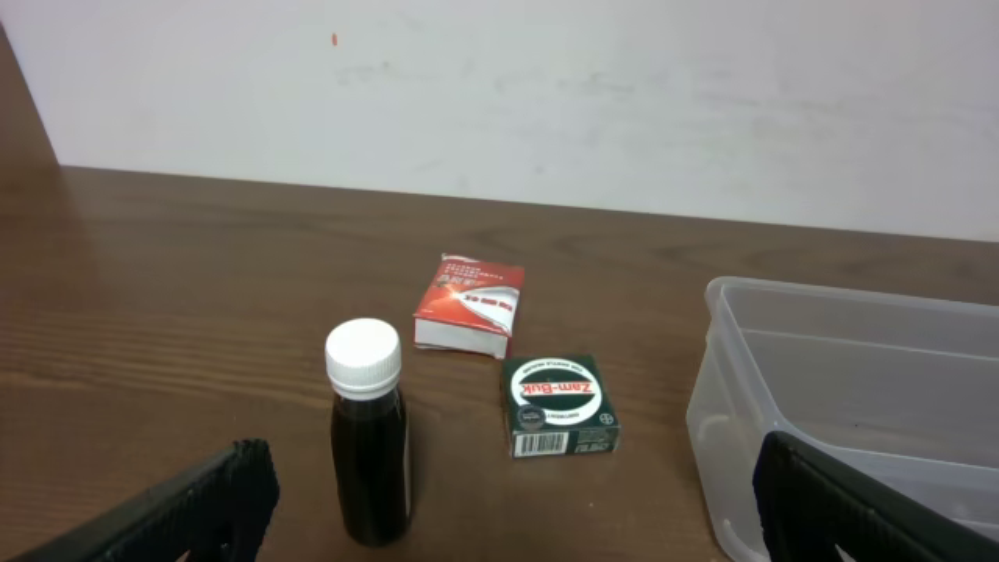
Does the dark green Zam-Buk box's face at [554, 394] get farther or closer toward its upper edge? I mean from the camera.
farther
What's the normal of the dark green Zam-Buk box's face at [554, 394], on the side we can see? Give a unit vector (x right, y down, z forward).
x=0.06, y=-0.82, z=-0.57
